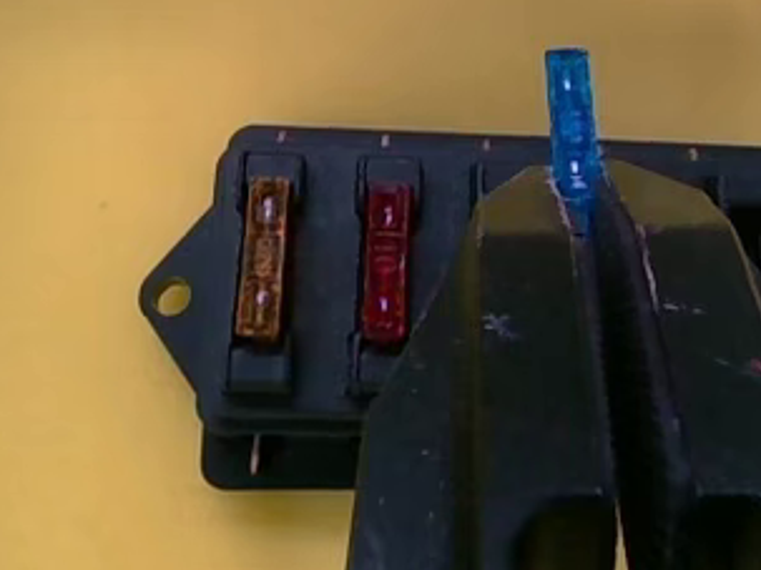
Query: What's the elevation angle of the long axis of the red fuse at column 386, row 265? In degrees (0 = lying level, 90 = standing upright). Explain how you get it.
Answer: Ends: upper column 389, row 185; lower column 382, row 347
Axis, lower to upper (right, down, forward): (0.03, -0.98, 0.19)
Up: (0.07, -0.18, -0.98)
Result: 0 degrees
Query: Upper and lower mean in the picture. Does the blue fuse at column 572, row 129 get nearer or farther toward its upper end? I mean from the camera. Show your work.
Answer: Ends: upper column 564, row 48; lower column 581, row 210
Axis, lower to upper (right, down, forward): (0.06, -0.79, 0.60)
Result: farther
